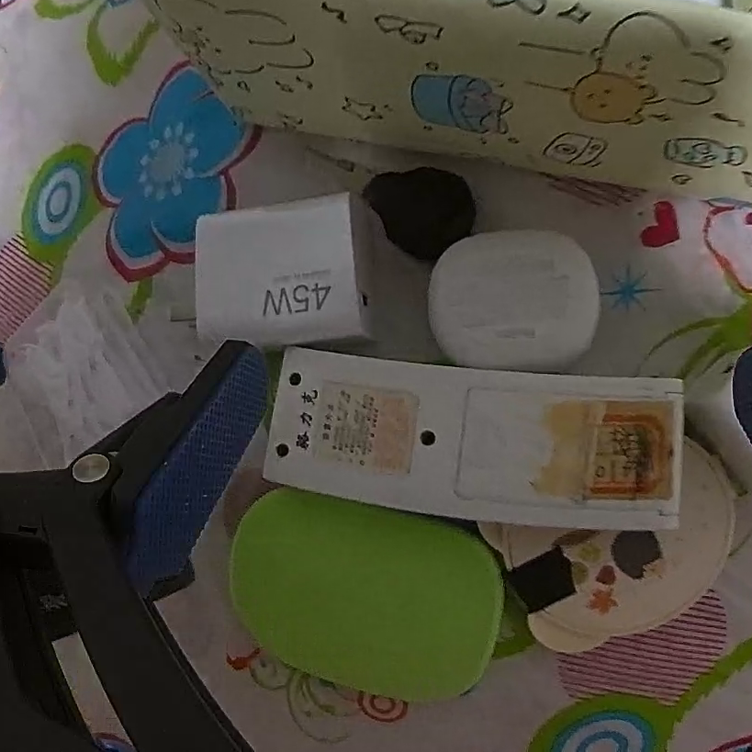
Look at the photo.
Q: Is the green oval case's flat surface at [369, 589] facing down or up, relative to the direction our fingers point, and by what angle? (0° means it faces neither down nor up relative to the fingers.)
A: Up by 36 degrees.
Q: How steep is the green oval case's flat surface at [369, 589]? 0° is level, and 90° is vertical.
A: 0 degrees.
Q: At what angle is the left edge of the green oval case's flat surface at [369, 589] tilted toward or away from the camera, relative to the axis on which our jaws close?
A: Away from the camera by 2 degrees.
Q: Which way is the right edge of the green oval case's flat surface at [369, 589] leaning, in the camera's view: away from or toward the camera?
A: Toward the camera.
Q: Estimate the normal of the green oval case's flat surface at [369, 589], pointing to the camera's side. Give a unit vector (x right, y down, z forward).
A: (-0.24, -0.03, -0.97)
